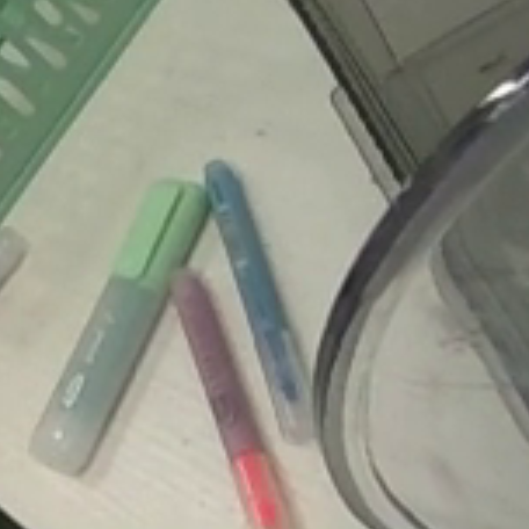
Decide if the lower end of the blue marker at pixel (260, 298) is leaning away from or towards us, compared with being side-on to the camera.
towards
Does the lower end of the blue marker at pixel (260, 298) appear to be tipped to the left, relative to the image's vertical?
no
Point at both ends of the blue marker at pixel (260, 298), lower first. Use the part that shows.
(306, 441) and (216, 161)
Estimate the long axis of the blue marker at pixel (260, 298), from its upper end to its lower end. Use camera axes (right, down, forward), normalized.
[0.24, 0.77, -0.59]
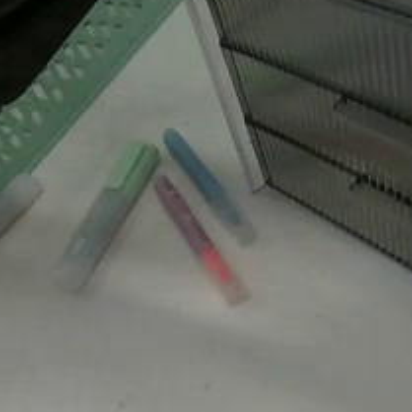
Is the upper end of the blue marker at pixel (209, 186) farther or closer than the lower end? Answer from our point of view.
farther
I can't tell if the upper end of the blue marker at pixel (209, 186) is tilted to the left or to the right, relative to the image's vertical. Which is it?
left
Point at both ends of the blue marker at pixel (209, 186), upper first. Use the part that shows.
(166, 130) and (252, 242)
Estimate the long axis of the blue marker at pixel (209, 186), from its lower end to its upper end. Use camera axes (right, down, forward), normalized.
[-0.47, -0.61, 0.63]
